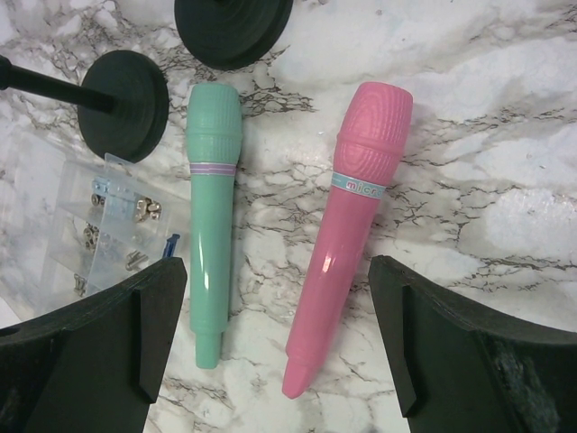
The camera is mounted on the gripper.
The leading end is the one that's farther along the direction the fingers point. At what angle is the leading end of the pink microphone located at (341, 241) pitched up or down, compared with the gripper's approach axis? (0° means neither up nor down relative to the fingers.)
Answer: up by 54°
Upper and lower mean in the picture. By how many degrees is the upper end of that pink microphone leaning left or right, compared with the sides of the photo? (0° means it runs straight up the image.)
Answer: right by 17°
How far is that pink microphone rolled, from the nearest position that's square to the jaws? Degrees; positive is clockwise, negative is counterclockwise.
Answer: 18
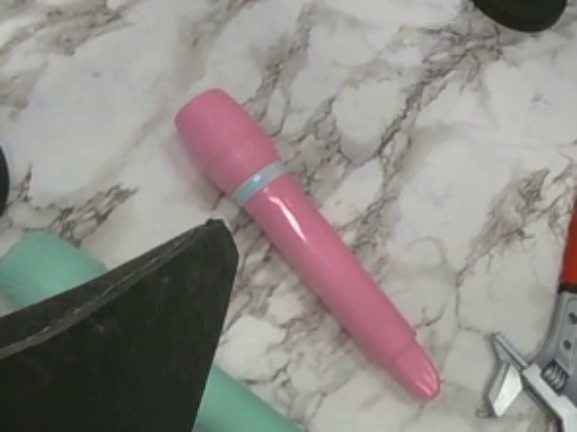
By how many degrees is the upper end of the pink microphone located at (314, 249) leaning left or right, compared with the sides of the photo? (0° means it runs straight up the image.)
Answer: left by 39°
